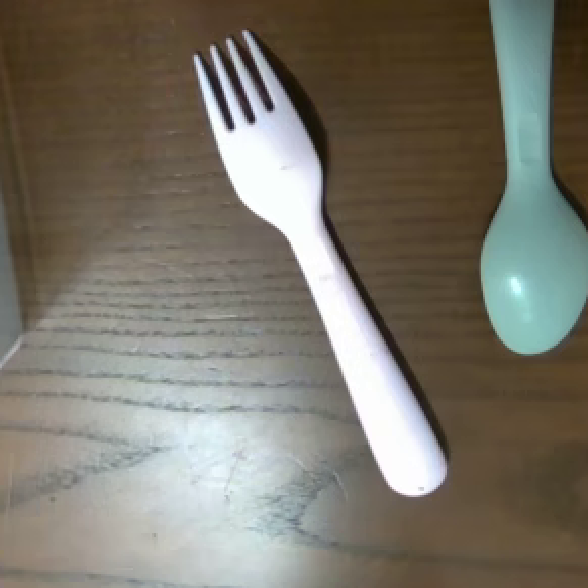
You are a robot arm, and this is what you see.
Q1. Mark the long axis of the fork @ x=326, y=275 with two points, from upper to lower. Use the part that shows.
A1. x=218, y=42 and x=427, y=493

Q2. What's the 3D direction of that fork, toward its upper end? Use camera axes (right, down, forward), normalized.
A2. [-0.42, -0.86, -0.29]

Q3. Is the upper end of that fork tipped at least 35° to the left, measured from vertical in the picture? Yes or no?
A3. No.

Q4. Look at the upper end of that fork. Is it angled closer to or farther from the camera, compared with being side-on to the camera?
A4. Closer.

